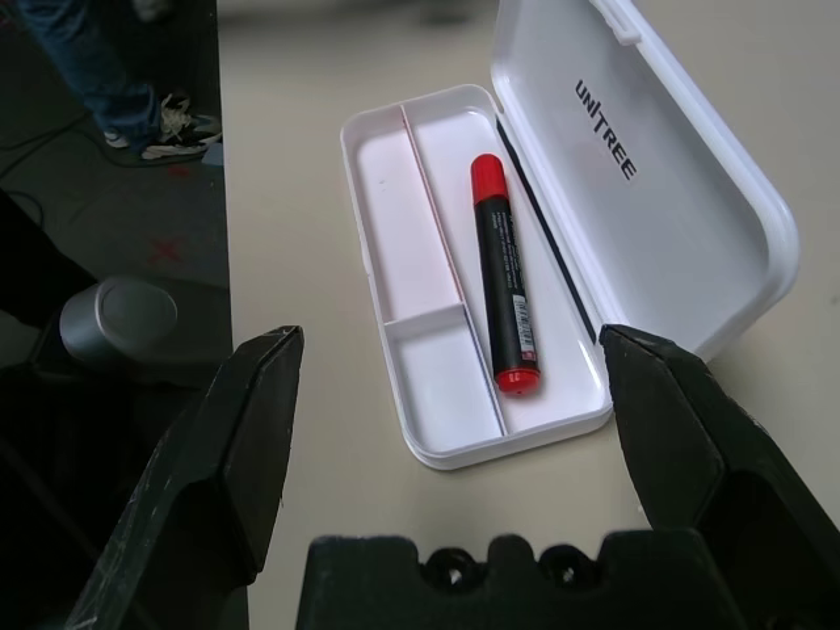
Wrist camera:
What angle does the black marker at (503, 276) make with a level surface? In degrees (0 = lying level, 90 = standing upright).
0°
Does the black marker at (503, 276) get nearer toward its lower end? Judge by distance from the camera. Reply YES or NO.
YES
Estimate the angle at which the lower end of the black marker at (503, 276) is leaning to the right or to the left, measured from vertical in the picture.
7° right
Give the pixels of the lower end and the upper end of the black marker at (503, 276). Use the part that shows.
(518, 395) and (487, 154)
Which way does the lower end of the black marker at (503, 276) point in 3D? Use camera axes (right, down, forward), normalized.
(0.03, 0.88, -0.47)
